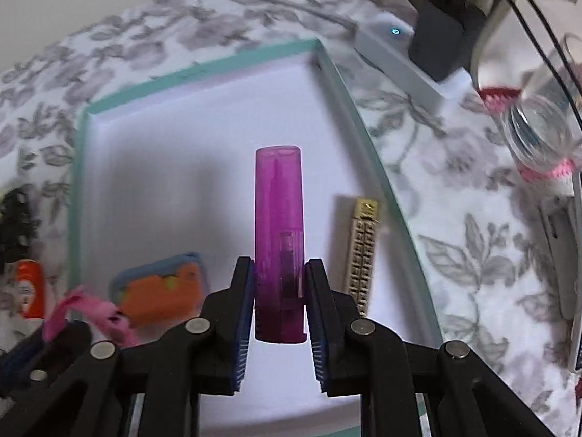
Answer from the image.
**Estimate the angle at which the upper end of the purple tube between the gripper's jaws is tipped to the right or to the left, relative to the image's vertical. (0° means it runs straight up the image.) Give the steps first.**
Ends: upper (279,146); lower (279,344)
Result: 0 deg.

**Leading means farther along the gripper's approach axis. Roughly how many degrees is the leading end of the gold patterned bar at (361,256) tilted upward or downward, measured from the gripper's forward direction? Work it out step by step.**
Ends: upper (366,197); lower (354,315)
Axis, lower to upper (right, down, forward): x=0.15, y=-0.93, z=0.33
Fingers: x=-0.05, y=-0.36, z=0.93
Result: Up by 50 deg.

